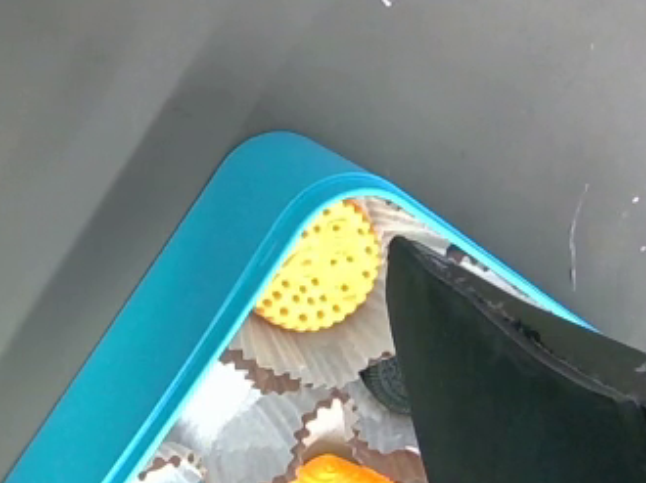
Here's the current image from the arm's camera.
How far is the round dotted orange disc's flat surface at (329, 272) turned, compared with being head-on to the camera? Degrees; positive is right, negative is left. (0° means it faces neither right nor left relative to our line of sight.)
27
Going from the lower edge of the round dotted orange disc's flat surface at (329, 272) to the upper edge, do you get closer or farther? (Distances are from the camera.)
Closer
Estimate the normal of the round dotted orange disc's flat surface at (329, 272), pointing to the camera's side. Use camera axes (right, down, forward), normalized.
(0.42, 0.33, -0.85)
